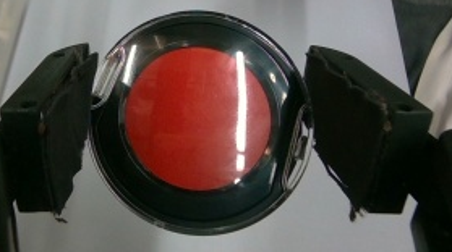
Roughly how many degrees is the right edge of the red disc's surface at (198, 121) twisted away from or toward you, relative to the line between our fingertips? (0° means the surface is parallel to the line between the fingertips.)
toward by 1 deg
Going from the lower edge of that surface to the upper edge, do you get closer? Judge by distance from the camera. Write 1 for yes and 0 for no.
0
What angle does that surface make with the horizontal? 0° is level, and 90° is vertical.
3 deg
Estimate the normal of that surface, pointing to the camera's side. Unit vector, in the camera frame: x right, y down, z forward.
[0.15, -0.19, -0.97]
